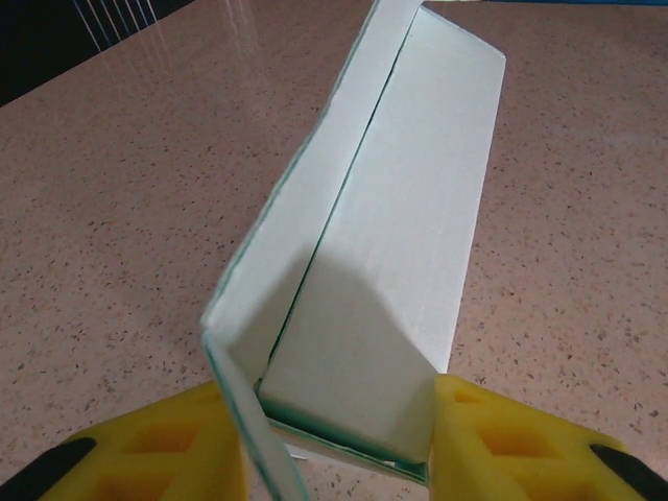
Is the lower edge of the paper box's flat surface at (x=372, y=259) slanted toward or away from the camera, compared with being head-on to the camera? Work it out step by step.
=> Normal (right, down, forward): x=0.34, y=-0.37, z=-0.87
Result: Toward the camera
